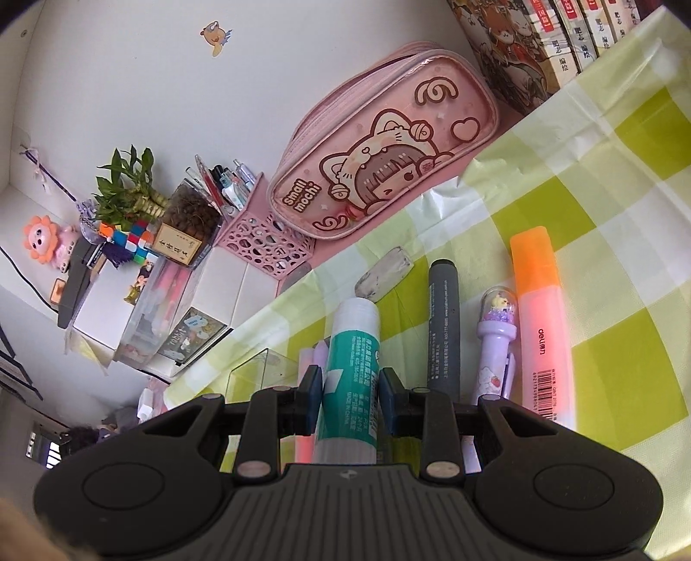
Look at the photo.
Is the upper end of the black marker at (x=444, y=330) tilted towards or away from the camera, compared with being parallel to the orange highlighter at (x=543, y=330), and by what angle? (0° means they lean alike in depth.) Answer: 7° away
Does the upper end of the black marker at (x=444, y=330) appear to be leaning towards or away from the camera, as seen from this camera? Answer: Away
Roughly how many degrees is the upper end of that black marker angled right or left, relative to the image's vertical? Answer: 1° left
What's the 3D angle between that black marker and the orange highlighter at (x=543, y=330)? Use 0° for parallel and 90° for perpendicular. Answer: 8°
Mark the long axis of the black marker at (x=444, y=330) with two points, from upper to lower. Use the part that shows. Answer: (x=441, y=259) and (x=444, y=402)
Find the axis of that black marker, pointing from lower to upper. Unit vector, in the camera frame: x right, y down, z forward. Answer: x=0.16, y=-0.74, z=0.65
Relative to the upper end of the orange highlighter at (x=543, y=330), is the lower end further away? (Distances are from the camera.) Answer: No
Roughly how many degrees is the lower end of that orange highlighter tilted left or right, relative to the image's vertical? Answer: 6° right
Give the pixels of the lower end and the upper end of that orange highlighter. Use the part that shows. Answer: (x=548, y=433) and (x=525, y=229)
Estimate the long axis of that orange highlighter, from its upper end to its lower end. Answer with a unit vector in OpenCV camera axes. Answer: x=-0.17, y=0.82, z=-0.55
